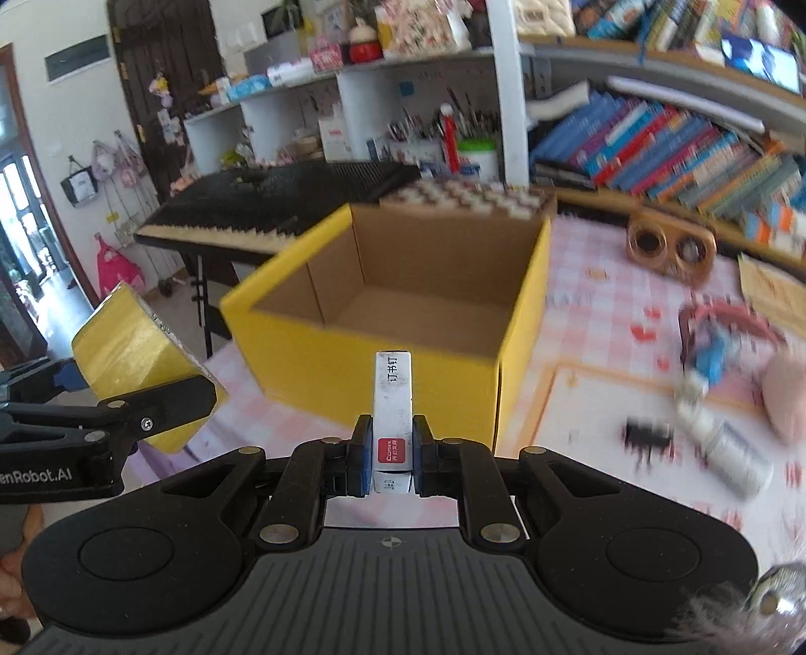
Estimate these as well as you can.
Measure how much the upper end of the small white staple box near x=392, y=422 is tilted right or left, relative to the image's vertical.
1° right.

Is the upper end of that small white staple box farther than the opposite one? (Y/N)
Y

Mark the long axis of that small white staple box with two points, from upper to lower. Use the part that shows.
x=393, y=350 and x=391, y=494

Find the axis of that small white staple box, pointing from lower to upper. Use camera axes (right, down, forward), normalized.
x=-0.01, y=-0.73, z=0.69

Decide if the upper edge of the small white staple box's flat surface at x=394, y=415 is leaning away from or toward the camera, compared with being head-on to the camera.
Away.

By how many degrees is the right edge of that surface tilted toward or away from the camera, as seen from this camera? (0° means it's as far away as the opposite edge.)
4° toward.

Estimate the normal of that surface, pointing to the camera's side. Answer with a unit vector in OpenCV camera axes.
x=-0.04, y=-0.68, z=-0.73

